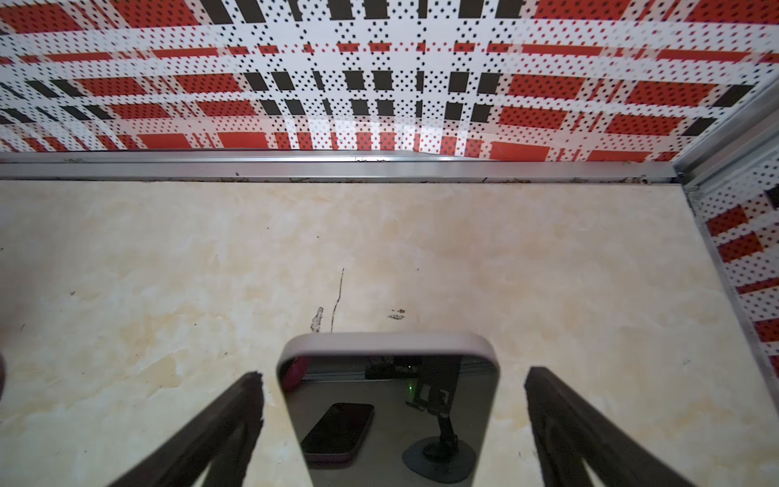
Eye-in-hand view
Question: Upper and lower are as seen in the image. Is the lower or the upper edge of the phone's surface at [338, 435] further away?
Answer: lower

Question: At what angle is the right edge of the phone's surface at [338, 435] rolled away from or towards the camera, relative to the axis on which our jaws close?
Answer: away by 2 deg

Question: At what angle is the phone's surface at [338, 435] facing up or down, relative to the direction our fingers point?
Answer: down by 4 deg

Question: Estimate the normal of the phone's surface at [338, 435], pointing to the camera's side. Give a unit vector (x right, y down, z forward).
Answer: [0.01, 0.51, -0.86]

